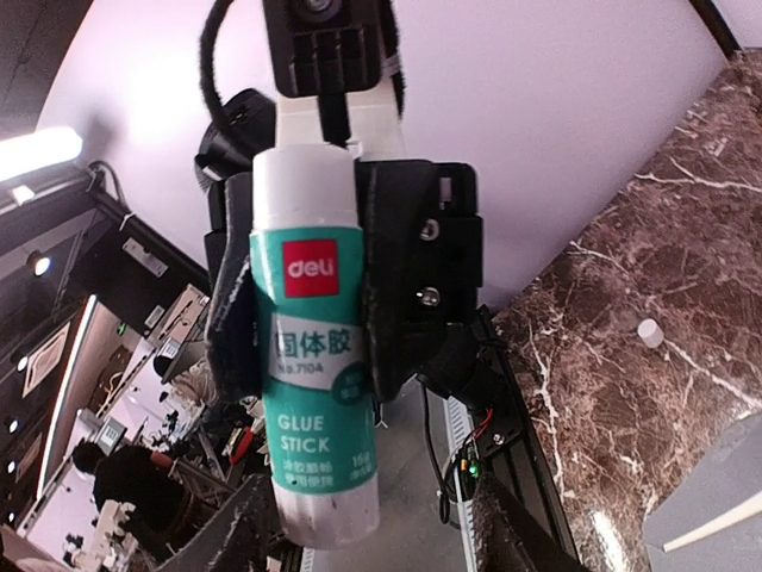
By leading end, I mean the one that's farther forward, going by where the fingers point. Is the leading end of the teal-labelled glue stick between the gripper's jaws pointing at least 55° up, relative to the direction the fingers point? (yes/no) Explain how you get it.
Ends: upper 303,145; lower 330,548
Axis, lower to upper (right, down, forward): (-0.05, -1.00, 0.00)
Fingers: (-0.02, -0.43, 0.90)
Result: Yes.
